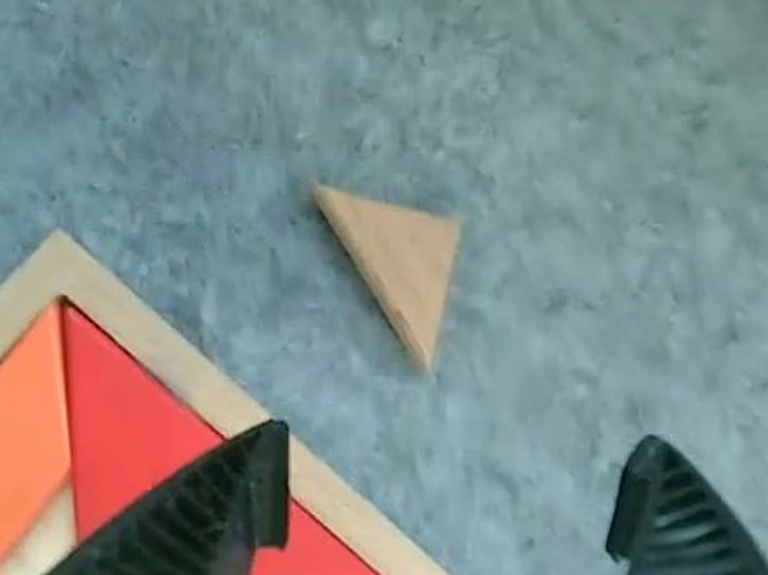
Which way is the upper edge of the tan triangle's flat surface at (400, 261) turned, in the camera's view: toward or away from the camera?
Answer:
away from the camera
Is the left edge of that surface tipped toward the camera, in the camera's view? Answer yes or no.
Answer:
yes
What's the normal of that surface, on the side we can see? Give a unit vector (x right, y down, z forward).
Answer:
[0.17, -0.16, -0.97]
